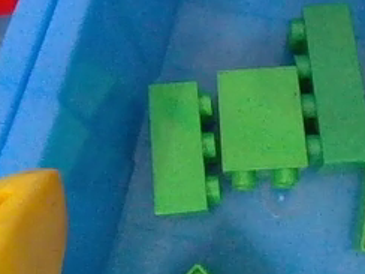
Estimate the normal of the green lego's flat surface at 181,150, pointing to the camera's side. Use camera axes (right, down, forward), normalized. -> (-0.10, -0.16, -0.98)
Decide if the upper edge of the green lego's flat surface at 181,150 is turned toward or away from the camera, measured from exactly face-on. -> away from the camera
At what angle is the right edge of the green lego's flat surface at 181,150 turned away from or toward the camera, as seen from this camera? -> 6 deg toward the camera
